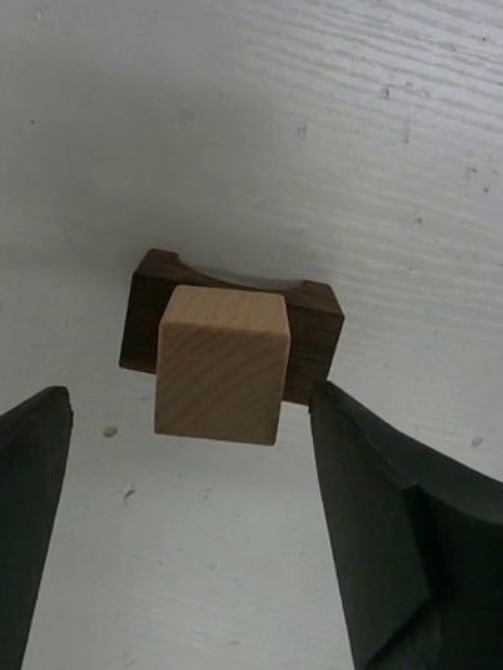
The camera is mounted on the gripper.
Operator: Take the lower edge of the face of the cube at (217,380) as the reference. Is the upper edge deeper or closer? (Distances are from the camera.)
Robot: closer
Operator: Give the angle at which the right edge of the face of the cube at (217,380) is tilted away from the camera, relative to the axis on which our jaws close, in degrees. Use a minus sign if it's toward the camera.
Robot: -4
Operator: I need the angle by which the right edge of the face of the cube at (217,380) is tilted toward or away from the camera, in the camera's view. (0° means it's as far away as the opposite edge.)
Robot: 3° toward the camera
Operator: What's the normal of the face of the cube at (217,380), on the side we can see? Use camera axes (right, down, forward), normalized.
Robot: [0.00, 0.34, -0.94]
